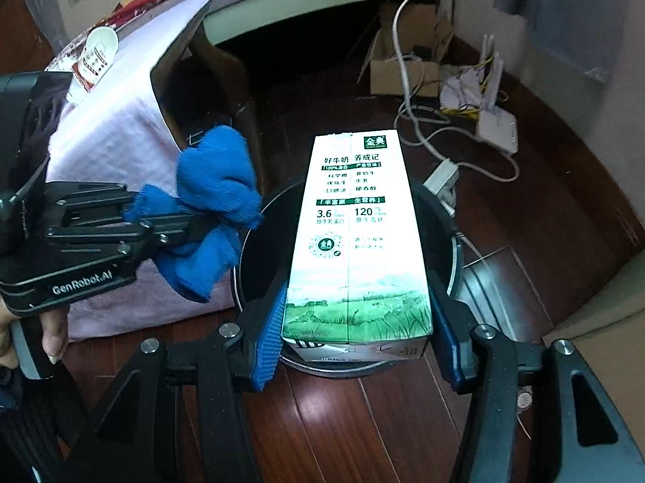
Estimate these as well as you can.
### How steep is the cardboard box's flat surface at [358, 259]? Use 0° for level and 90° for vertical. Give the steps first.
Normal (right, down, forward): [-0.17, -0.59, -0.79]
Up: [-0.21, -0.42, -0.88]
Result: 11°

